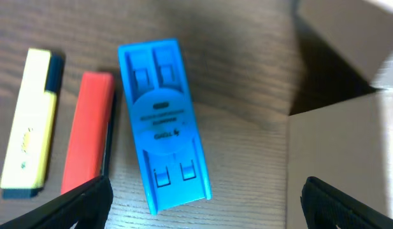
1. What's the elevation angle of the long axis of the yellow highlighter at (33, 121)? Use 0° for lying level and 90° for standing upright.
0°.
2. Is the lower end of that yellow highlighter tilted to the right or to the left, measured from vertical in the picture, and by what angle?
Left by 9°.
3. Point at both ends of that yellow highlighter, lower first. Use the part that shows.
(21, 198) and (45, 49)
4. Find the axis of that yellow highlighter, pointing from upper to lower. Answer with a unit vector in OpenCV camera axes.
[-0.04, 0.99, -0.15]
